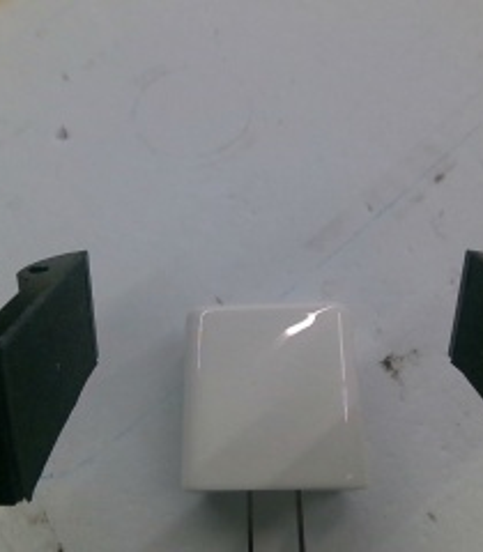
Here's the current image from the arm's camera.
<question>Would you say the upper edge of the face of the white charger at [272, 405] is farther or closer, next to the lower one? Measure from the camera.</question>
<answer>farther</answer>
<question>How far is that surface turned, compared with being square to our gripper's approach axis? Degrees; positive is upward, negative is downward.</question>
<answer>44</answer>
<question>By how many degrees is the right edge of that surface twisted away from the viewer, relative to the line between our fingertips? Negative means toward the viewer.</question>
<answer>-3</answer>
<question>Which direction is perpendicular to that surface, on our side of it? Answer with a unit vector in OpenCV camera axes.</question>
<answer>[-0.04, -0.45, -0.89]</answer>
